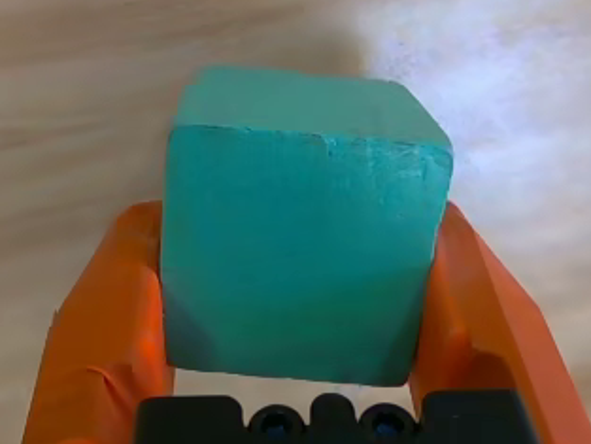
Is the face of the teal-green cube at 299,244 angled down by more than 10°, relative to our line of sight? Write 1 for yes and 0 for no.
1
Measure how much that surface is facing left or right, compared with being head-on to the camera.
right by 4°
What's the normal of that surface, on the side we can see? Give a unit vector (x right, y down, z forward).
(0.05, 0.42, -0.90)
